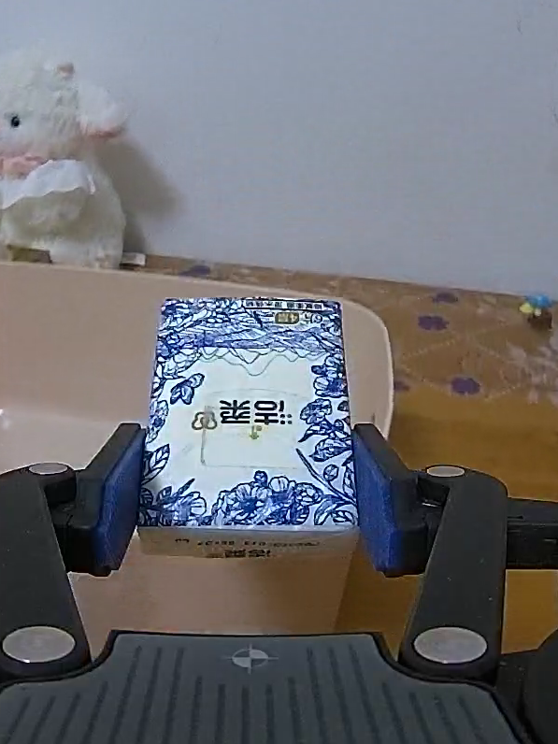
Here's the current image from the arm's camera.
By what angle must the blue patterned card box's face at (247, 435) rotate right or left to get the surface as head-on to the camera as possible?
Turn it 2° right
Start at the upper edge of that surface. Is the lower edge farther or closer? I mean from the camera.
Closer
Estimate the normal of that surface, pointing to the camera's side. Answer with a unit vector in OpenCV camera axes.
[0.01, -0.58, -0.82]
